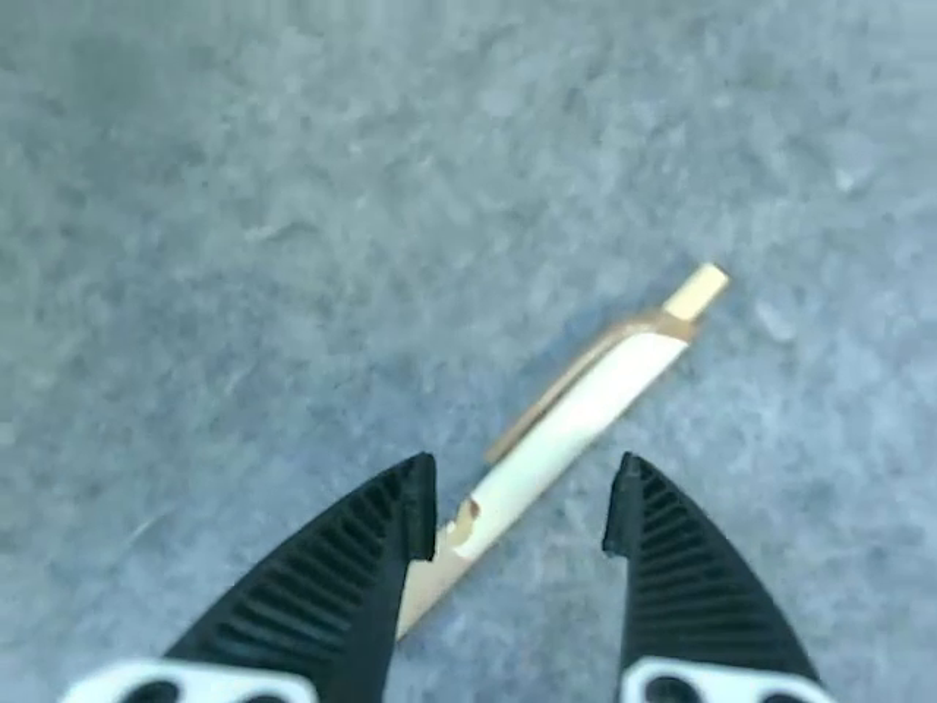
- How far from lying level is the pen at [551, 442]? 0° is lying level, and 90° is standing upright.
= 0 degrees
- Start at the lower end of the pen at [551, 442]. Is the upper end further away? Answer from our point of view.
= no
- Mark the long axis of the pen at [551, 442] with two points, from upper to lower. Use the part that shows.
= [713, 262] and [385, 626]
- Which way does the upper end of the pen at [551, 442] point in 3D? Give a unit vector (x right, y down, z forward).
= x=0.59, y=-0.74, z=-0.33
